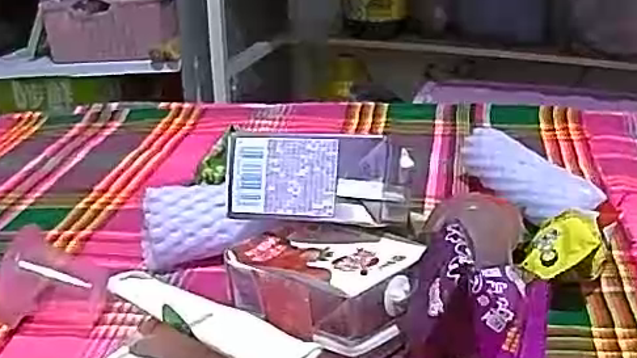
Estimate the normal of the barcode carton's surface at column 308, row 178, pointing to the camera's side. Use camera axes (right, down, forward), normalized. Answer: (-0.32, -0.07, -0.95)
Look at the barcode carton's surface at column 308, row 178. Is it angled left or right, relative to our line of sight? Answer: left
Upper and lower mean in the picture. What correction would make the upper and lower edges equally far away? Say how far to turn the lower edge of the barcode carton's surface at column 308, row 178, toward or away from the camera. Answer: turn it away from the camera by 4°
